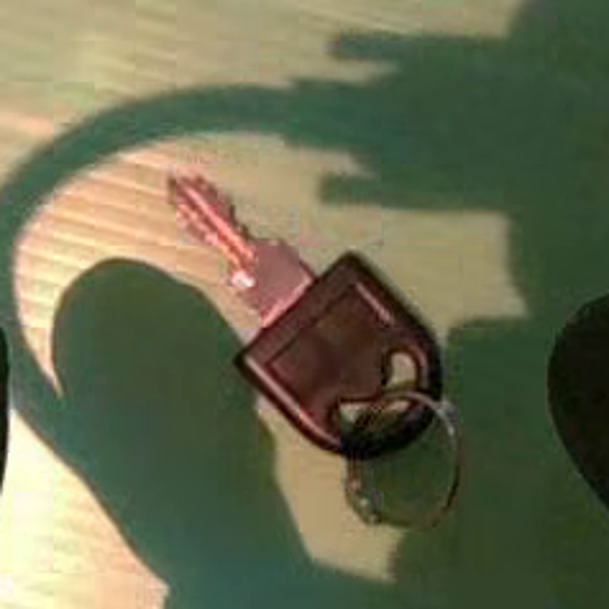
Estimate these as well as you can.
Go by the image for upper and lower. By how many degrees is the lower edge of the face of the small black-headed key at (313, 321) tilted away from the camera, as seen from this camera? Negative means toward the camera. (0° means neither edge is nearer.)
1
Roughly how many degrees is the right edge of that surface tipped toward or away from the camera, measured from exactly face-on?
3 degrees toward.
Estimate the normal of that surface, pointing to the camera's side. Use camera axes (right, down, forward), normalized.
[-0.06, 0.01, -1.00]
